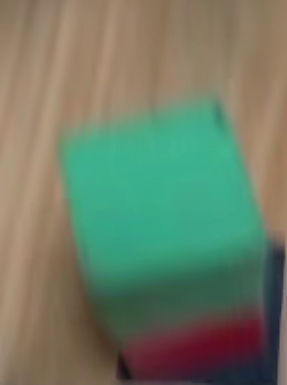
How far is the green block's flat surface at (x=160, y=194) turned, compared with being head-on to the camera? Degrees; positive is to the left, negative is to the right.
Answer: 5
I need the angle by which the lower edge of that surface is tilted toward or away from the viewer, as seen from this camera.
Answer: 26° toward the viewer
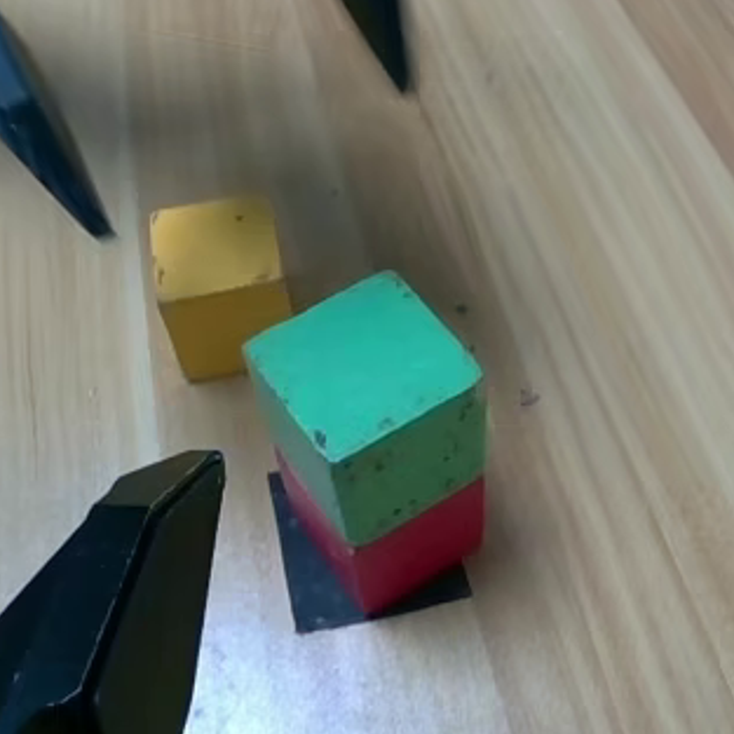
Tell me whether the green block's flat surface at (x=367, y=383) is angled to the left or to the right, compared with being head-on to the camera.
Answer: to the left
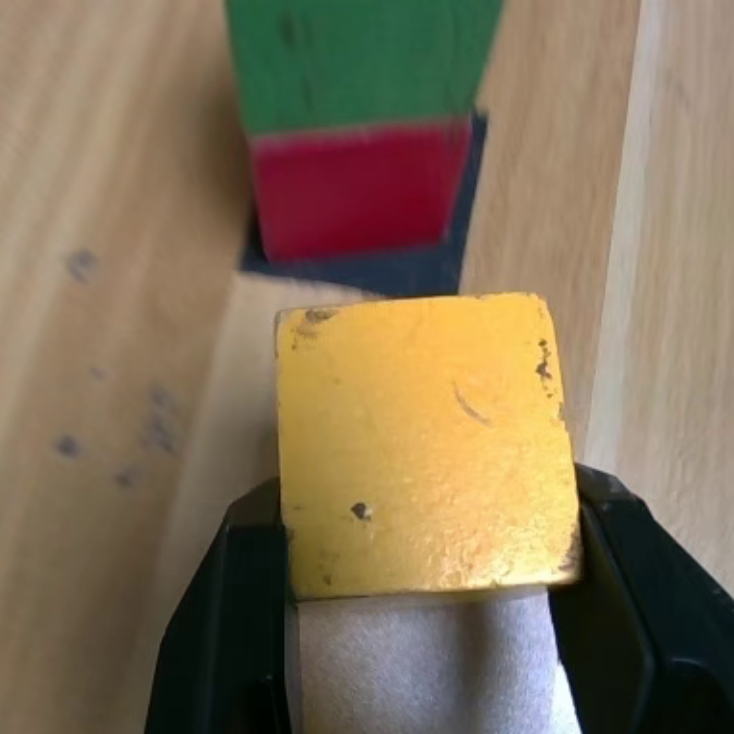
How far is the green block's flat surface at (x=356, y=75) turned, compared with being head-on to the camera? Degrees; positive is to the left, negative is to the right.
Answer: -6
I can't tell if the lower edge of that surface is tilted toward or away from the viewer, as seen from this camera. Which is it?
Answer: away from the viewer
